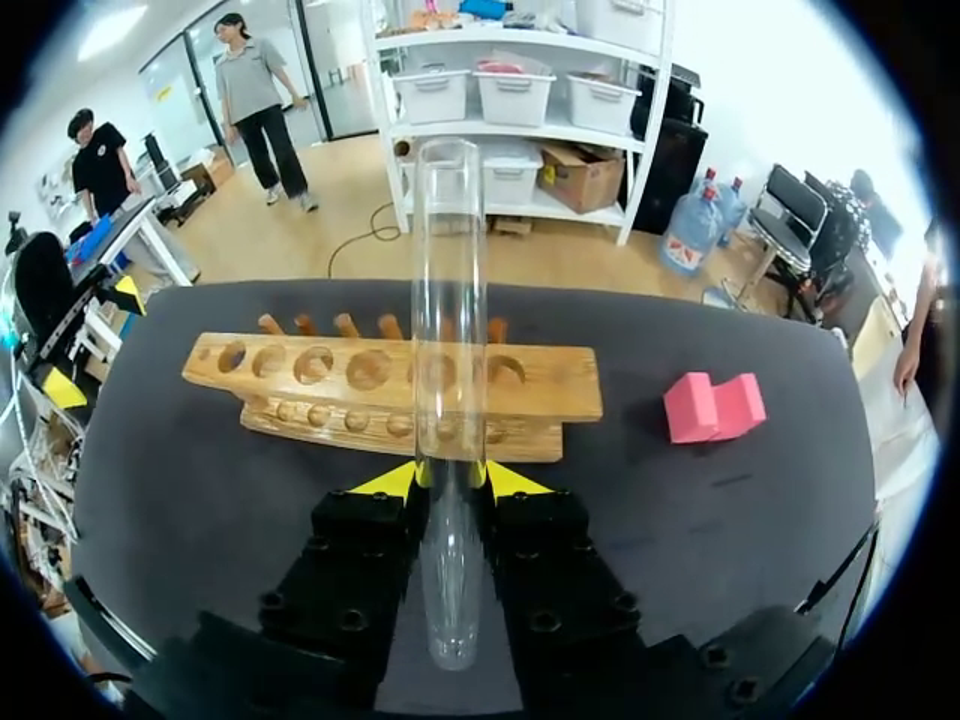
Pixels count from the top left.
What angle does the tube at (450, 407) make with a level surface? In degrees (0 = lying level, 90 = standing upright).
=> 28°
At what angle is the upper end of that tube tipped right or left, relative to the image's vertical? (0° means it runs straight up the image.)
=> 0°
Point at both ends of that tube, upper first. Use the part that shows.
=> (451, 138) and (455, 669)
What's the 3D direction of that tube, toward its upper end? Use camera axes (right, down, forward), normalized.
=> (-0.01, -1.00, 0.06)
